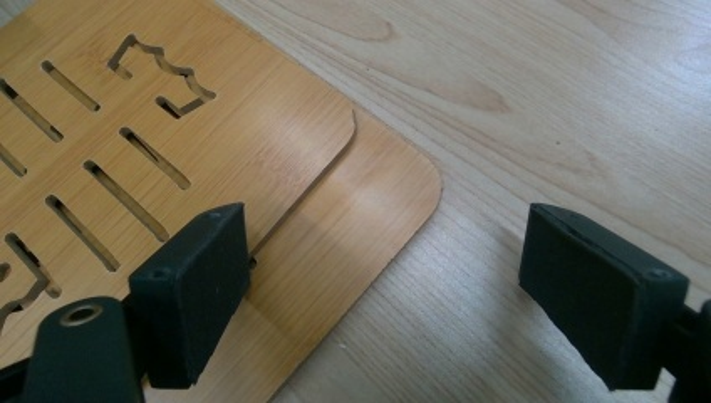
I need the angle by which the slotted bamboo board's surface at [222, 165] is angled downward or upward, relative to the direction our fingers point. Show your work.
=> Normal (right, down, forward): [-0.07, -0.35, -0.94]
Fingers: [-0.01, -0.31, 0.95]
Result: up by 38 degrees
